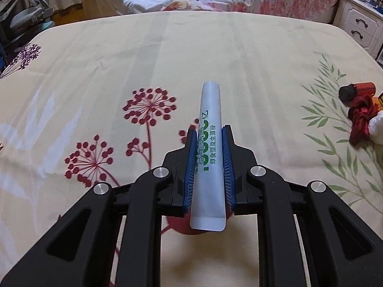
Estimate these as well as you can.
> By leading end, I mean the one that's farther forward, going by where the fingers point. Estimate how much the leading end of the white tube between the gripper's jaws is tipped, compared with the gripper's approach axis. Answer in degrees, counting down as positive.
-32
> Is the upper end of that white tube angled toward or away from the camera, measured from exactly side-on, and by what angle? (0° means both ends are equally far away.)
26° away
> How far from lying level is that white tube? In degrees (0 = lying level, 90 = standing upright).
5°
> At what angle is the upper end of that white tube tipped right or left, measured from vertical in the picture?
1° right
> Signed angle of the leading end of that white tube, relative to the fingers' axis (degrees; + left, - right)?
-2
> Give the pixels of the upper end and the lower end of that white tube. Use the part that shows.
(210,81) and (208,231)
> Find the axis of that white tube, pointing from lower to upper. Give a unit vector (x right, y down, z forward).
x=0.07, y=-0.90, z=0.43
